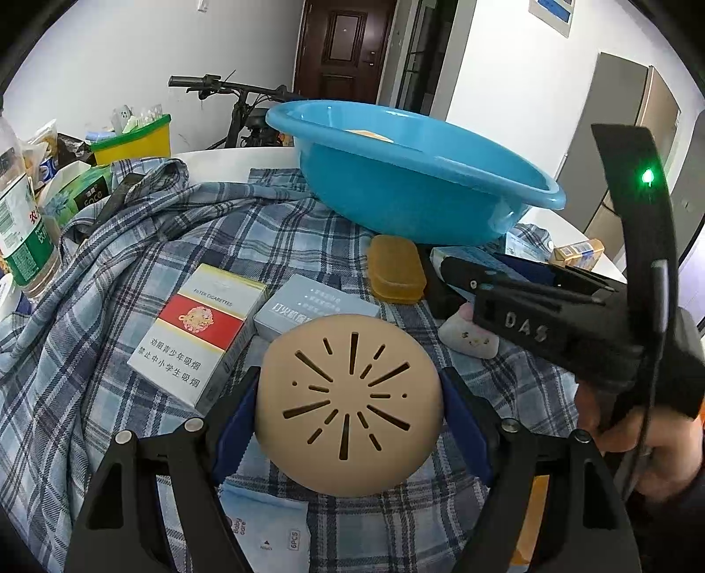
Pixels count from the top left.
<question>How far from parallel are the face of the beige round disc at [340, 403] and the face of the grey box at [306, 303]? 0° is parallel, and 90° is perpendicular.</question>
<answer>6 deg.</answer>
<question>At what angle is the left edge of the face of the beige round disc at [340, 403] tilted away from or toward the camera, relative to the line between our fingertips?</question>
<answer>Toward the camera by 2 deg.</answer>
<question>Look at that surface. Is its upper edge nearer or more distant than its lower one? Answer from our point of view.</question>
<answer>More distant.</answer>
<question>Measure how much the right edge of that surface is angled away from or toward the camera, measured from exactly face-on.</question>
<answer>Away from the camera by 1 deg.</answer>
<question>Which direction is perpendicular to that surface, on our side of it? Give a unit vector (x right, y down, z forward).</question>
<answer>[0.05, -0.66, -0.75]</answer>
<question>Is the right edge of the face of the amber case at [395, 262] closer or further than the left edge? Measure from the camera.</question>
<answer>Further.</answer>
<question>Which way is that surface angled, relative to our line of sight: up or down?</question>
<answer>Up.</answer>
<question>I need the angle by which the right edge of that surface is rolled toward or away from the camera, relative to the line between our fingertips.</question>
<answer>Away from the camera by 8 deg.</answer>
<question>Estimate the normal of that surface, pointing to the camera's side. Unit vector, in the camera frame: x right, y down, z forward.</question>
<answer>[0.16, -0.64, -0.76]</answer>
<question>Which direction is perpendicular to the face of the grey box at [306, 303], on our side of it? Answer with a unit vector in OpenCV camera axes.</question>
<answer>[0.11, -0.71, -0.69]</answer>
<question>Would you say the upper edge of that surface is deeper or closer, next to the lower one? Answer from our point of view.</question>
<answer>Deeper.</answer>
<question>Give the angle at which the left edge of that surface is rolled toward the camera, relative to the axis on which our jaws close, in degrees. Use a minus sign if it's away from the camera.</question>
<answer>5</answer>
